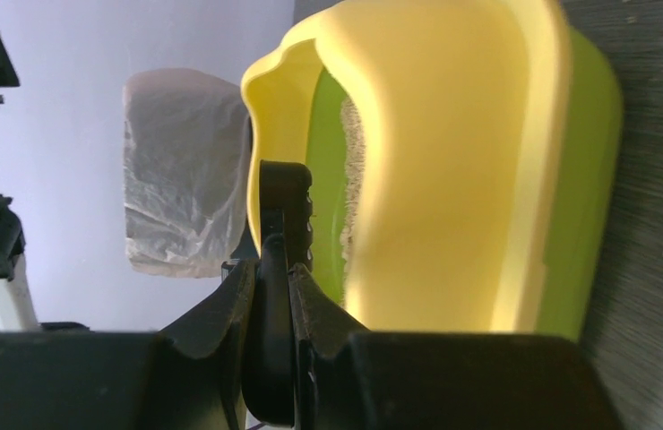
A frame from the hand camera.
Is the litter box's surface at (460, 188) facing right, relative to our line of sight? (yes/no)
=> Yes.
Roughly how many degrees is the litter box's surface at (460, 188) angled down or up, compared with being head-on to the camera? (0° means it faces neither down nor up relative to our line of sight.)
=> Down by 5 degrees.
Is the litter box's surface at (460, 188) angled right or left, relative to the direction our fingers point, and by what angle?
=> Right by 3 degrees.
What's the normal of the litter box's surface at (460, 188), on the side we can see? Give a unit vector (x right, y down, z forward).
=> (0.18, 0.14, -0.97)
